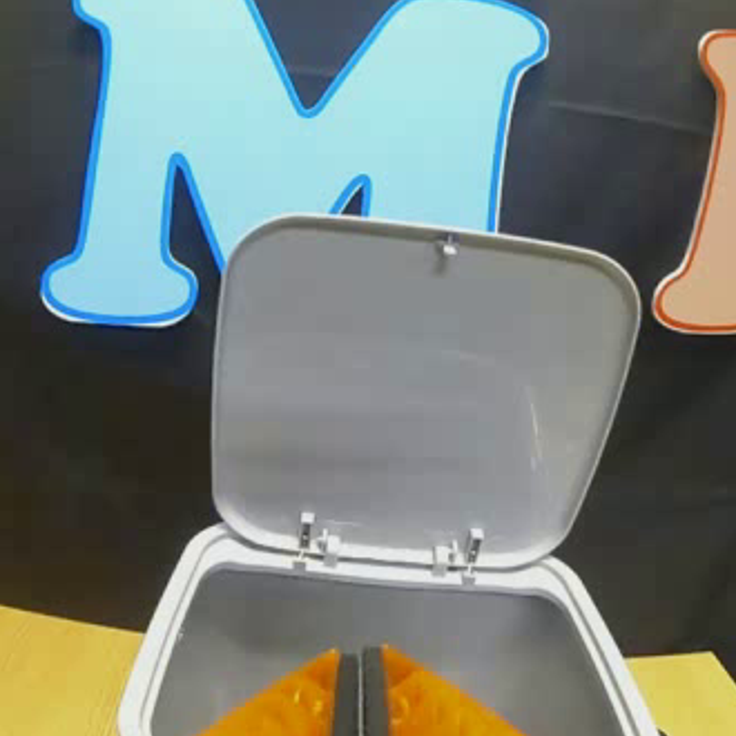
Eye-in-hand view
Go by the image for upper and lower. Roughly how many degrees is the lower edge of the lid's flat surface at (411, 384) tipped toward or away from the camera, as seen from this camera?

away from the camera by 25 deg

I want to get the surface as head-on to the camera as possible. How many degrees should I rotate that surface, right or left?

turn it left by 3 deg

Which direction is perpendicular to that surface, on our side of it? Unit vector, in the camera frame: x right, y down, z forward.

(0.00, 0.40, -0.92)

